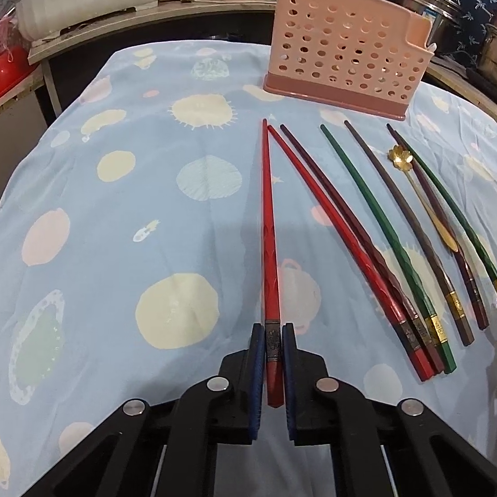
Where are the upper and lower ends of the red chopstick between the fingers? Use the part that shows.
(x=264, y=119) and (x=275, y=407)
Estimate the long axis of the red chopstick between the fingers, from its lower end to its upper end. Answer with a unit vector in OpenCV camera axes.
(0.02, -0.77, 0.63)
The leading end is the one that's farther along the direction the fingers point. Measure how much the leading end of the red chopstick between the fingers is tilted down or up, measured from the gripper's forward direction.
up by 38 degrees
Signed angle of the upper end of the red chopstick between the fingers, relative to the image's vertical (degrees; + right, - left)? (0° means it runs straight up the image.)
-2
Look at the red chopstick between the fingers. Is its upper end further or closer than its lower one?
further
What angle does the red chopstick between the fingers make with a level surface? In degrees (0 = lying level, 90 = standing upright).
6 degrees
